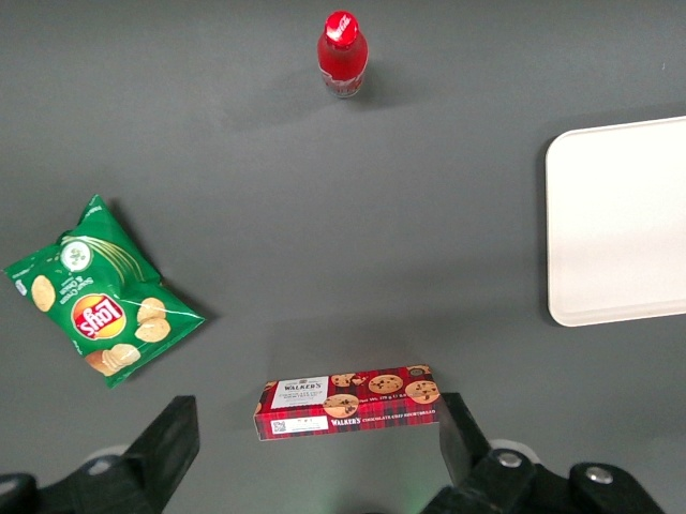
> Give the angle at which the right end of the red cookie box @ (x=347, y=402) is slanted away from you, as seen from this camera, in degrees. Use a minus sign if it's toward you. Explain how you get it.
Ends: right (x=438, y=391); left (x=254, y=413)
Axis, left to right (right, down, forward): x=0.99, y=-0.12, z=-0.01
Result: -2
